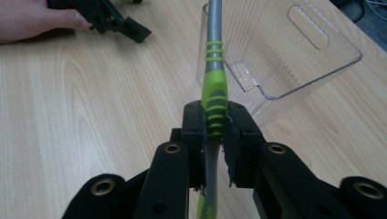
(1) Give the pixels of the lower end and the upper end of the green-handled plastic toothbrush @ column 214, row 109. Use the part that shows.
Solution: column 211, row 218 and column 216, row 0
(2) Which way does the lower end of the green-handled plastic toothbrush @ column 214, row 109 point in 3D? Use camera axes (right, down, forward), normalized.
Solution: x=-0.01, y=1.00, z=0.10
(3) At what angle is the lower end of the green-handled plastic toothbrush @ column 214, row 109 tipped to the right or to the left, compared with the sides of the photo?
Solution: 1° left
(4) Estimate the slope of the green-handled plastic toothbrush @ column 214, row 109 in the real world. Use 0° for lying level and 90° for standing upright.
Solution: 33°
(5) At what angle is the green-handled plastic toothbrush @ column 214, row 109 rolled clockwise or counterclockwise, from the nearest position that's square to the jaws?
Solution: 0°
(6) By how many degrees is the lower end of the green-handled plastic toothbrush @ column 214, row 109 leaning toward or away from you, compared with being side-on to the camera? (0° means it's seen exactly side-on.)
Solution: 7° away
